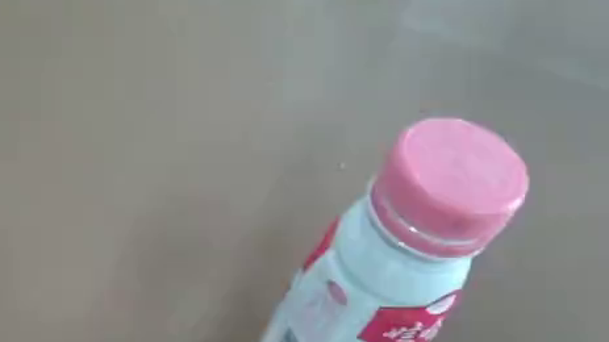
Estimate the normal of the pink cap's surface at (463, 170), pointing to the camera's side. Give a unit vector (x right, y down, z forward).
[0.25, -0.65, -0.72]
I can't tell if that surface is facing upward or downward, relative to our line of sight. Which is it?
Up
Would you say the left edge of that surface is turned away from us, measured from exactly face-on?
No
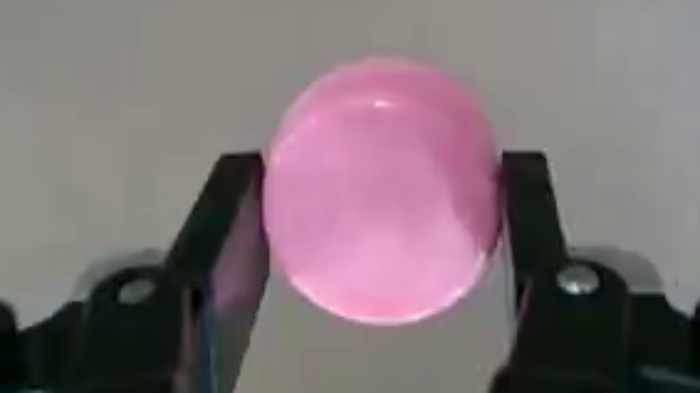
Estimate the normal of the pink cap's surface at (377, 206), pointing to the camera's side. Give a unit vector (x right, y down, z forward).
[-0.10, 0.33, -0.94]
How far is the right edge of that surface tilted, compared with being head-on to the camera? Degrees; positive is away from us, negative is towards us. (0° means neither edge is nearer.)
-4
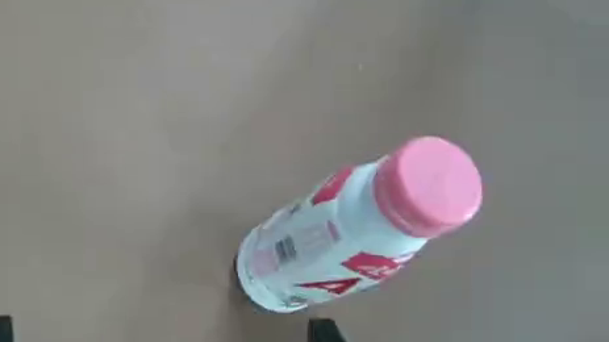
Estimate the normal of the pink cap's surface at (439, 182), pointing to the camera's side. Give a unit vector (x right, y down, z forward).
[0.38, -0.29, -0.88]
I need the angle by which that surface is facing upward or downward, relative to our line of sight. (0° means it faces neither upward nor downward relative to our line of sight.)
20° up
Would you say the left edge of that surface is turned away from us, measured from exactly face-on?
No
